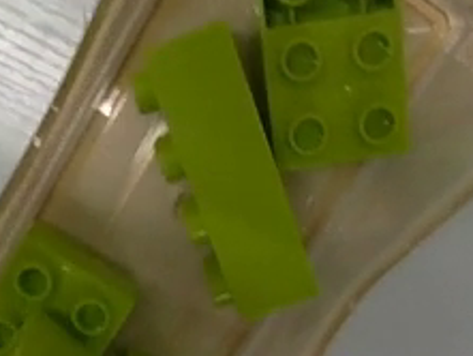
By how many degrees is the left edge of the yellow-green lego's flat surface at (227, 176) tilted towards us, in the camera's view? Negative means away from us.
6
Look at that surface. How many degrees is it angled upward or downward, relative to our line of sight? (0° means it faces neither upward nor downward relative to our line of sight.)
downward by 6°
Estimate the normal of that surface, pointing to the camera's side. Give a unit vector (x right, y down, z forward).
(0.11, 0.10, -0.99)
